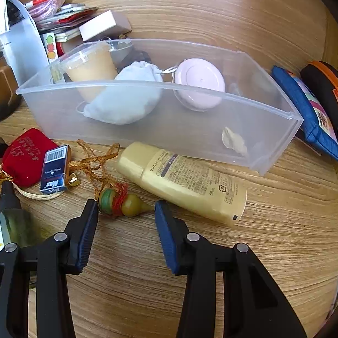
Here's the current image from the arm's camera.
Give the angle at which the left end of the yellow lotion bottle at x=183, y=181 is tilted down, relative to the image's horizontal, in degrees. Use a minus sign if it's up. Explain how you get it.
Ends: left x=120, y=154; right x=244, y=209
Result: -24
